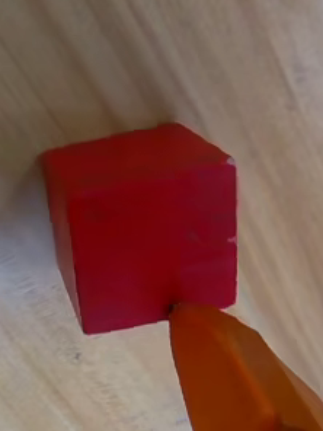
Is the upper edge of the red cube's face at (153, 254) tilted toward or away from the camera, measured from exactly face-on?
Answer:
Toward
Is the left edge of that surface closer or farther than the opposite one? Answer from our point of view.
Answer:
Closer
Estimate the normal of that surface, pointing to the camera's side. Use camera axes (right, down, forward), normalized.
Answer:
(0.29, 0.34, -0.89)
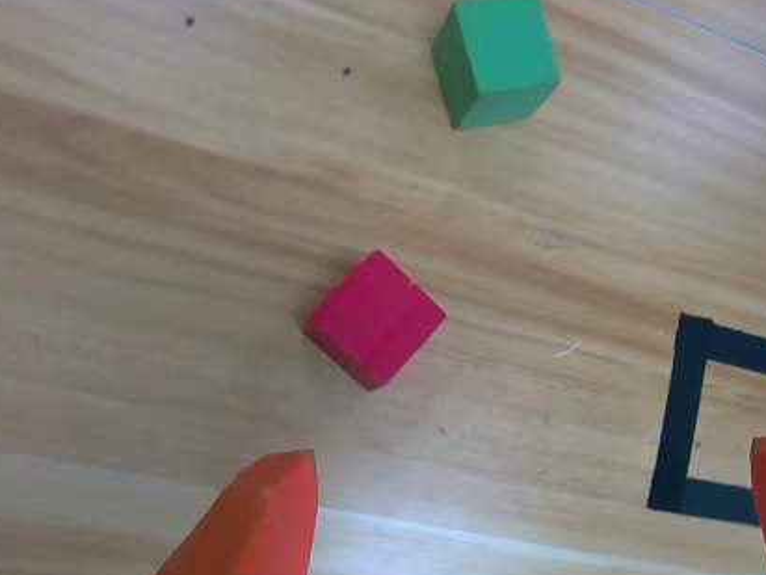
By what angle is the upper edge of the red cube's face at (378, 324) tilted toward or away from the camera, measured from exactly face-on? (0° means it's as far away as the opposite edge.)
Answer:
Away by 6 degrees
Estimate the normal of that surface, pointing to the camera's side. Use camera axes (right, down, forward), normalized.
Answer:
(0.08, -0.16, -0.98)
